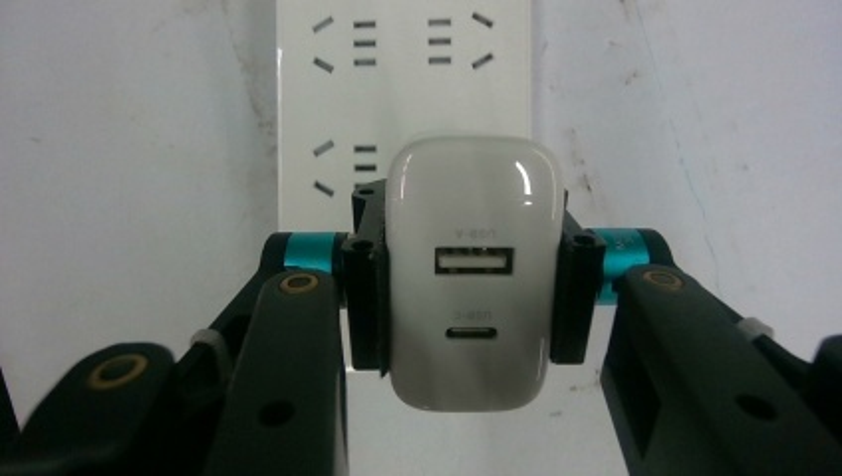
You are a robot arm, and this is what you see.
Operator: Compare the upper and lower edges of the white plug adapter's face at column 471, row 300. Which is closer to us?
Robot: The upper edge
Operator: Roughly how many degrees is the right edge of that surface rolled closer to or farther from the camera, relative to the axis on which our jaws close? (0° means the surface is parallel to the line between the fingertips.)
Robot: 3° closer to the camera
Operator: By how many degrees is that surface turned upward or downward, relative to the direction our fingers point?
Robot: 5° upward
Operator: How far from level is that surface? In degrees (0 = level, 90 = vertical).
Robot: 11°
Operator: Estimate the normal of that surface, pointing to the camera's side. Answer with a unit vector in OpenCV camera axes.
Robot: (-0.04, 0.23, -0.97)
